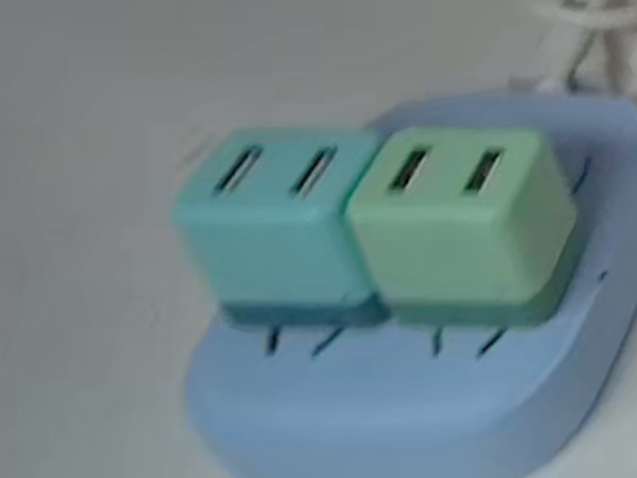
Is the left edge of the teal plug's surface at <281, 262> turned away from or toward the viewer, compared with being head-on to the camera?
away
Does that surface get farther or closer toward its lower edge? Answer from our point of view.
farther
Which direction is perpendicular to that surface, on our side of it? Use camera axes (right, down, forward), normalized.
x=-0.42, y=0.76, z=-0.49
